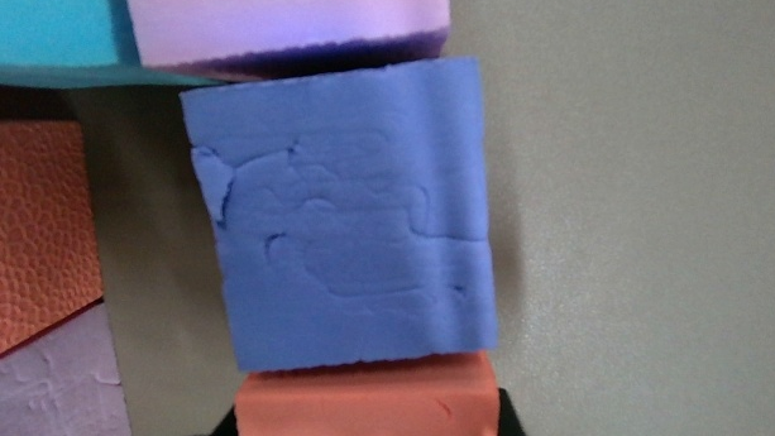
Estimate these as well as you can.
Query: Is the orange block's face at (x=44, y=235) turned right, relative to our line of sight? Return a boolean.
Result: True
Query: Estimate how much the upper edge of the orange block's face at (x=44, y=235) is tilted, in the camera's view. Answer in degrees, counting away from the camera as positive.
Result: -2
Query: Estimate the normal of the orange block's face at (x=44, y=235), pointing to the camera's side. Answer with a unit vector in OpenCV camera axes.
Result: [1.00, 0.02, -0.07]
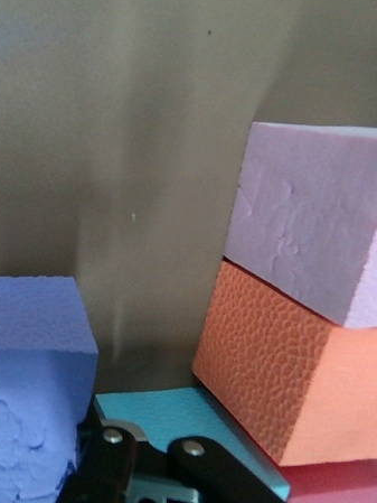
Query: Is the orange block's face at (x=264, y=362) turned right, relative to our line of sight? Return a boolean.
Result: False
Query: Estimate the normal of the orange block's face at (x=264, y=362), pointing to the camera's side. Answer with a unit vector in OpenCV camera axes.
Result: [-0.82, -0.01, -0.57]
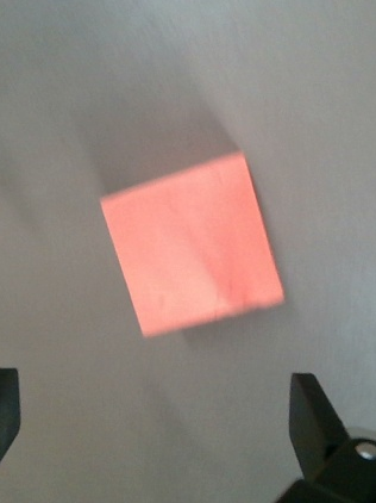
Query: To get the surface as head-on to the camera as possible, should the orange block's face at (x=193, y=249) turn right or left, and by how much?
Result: Turn it 7° right
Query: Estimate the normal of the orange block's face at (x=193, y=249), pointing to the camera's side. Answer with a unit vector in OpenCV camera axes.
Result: [-0.14, 0.21, -0.97]
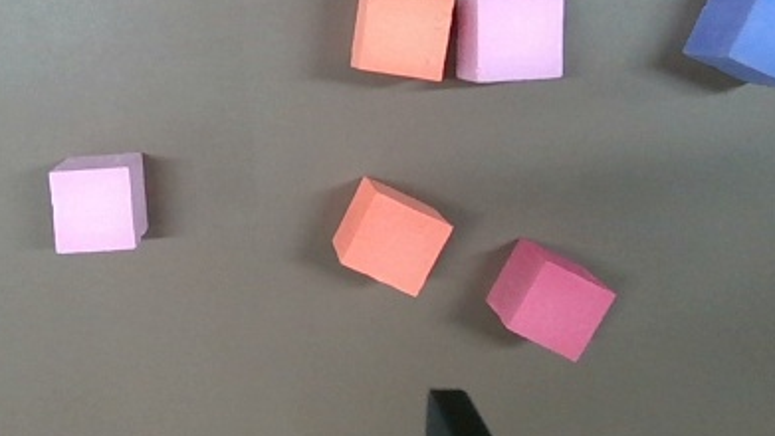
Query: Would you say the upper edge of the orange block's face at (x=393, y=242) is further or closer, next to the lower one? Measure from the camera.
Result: Closer
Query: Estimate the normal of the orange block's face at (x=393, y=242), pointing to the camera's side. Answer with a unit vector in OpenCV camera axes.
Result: [0.15, 0.23, -0.96]
